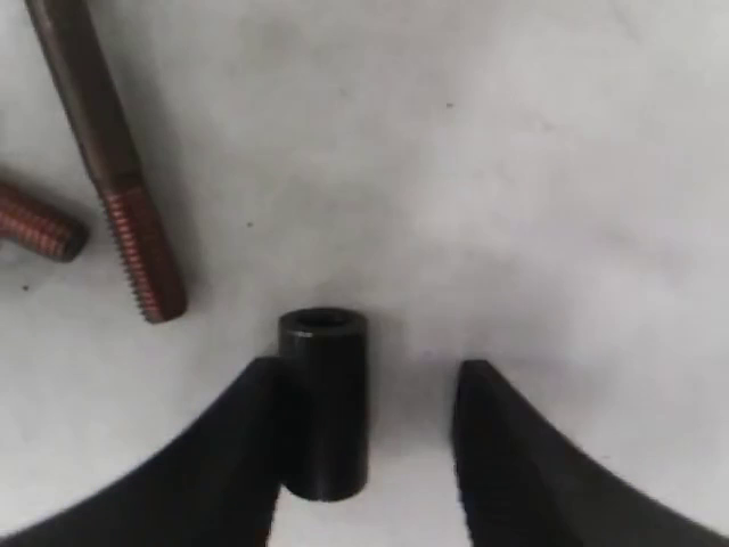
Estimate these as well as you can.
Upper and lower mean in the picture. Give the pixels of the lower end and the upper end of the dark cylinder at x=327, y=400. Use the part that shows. x=328, y=501 and x=325, y=307
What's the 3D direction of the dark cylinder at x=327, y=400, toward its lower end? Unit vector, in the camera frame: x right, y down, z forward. [0.01, 0.98, 0.19]
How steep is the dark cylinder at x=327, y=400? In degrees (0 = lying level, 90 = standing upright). 1 degree
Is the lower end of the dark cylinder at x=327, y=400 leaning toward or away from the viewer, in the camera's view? away from the viewer
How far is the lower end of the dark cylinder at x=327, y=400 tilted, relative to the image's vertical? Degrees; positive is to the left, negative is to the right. -1
